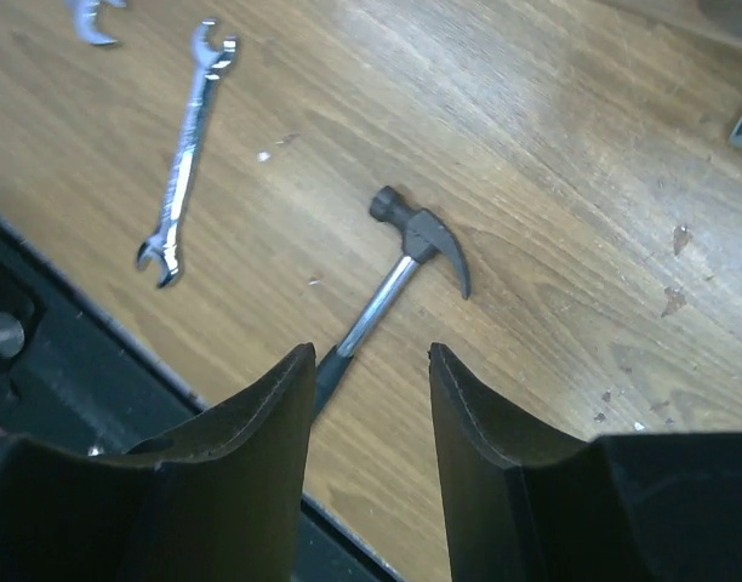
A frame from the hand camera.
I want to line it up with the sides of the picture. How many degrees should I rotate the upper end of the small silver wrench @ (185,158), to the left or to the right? turn it left by 15 deg
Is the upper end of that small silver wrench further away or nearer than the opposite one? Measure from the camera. nearer
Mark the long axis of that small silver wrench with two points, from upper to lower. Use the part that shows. (221,22) and (152,286)
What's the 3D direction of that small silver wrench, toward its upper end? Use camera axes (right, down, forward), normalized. x=0.36, y=-0.89, z=-0.29
